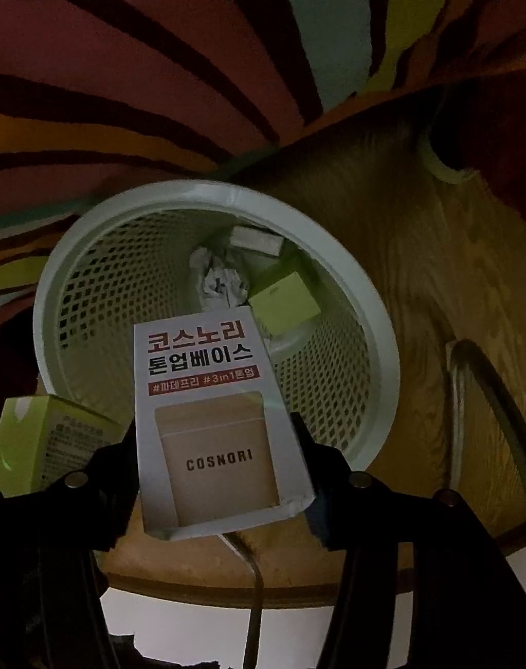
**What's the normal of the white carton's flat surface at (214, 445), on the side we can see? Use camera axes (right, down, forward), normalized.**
[0.06, -0.63, -0.77]

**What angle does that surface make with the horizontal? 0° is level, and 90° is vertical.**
61°.

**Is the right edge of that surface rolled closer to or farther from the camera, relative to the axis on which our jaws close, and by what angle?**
Closer by 3°.

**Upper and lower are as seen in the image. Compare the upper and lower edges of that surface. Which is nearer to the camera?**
Lower.

